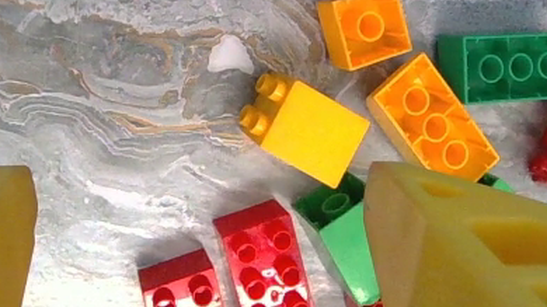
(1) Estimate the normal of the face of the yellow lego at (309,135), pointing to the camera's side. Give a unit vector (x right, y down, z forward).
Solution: x=0.31, y=0.25, z=-0.92
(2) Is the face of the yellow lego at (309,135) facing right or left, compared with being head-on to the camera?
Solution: Right.
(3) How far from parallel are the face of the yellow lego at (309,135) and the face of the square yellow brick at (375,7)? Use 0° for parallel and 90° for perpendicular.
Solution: 3 deg.
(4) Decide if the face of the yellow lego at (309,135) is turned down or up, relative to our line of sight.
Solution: Down.
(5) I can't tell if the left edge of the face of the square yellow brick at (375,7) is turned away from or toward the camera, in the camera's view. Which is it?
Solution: Toward the camera.
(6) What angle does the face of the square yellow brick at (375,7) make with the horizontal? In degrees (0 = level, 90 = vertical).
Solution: 3 deg.
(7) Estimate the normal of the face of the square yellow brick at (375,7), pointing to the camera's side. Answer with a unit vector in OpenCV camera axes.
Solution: x=0.27, y=0.29, z=-0.92
